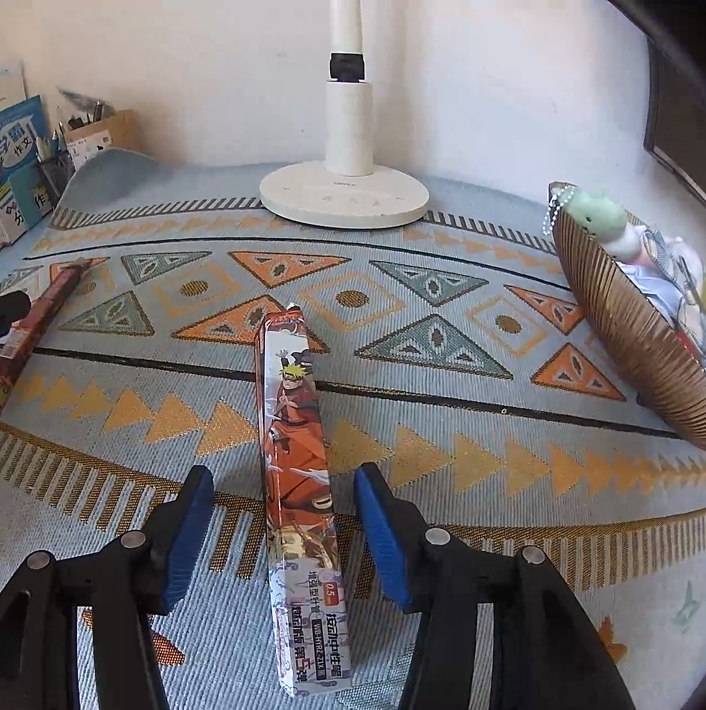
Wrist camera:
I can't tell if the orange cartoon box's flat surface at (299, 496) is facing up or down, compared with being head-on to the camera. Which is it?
up
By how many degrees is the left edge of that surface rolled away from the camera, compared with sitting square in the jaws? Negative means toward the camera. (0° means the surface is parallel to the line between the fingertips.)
2
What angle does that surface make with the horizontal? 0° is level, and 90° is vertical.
3 deg
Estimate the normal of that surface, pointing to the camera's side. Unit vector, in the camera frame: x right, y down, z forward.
(0.14, -0.67, -0.73)
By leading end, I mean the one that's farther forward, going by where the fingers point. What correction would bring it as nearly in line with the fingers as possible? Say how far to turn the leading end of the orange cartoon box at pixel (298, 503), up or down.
turn it down by 39 deg
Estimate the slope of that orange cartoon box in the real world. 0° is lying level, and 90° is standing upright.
0 deg
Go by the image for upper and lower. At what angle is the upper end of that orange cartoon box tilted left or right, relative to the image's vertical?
left by 6 deg
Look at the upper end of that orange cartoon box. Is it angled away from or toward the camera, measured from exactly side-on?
away
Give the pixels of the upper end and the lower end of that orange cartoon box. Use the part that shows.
(276, 308) and (318, 694)
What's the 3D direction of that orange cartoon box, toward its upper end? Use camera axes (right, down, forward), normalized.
(-0.21, -0.74, 0.64)
